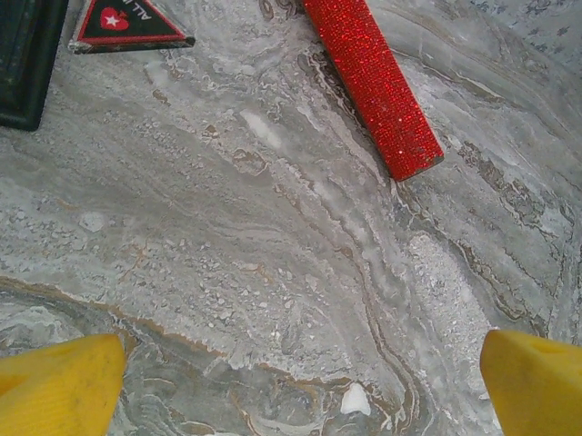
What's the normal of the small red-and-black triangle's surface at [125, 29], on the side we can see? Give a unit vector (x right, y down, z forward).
x=0.43, y=-0.23, z=-0.87

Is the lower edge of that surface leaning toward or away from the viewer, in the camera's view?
Toward the viewer.

